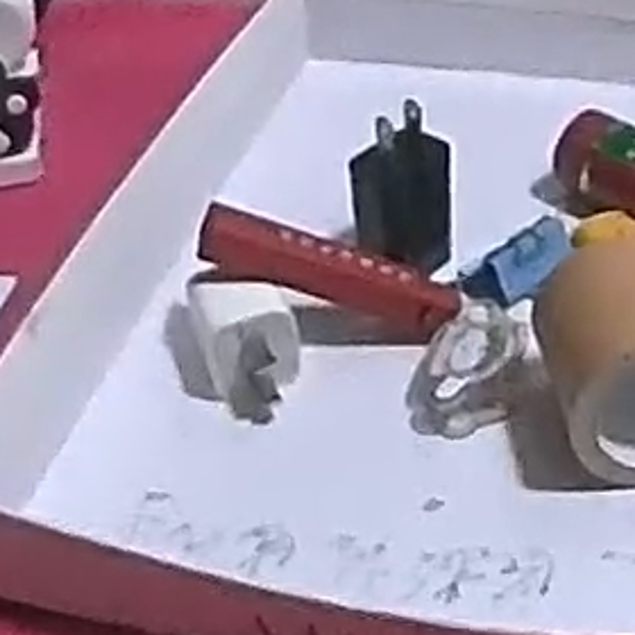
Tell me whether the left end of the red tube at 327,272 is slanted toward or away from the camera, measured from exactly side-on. Toward the camera.
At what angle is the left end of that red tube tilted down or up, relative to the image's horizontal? Up by 19 degrees.
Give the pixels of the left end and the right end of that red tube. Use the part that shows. 198,229 and 456,315
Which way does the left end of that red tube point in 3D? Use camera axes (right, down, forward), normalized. x=-0.93, y=-0.30, z=-0.21
